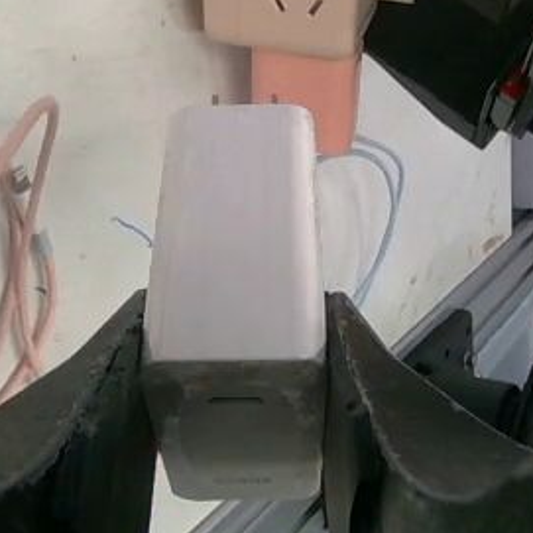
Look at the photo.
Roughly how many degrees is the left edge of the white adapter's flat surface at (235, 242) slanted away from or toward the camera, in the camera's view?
6° away from the camera.
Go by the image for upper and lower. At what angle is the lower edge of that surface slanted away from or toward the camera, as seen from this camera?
33° toward the camera.
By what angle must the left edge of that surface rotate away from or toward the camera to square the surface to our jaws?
Turn it 3° toward the camera.
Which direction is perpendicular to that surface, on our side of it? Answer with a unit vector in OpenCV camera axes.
(-0.06, -0.52, -0.85)
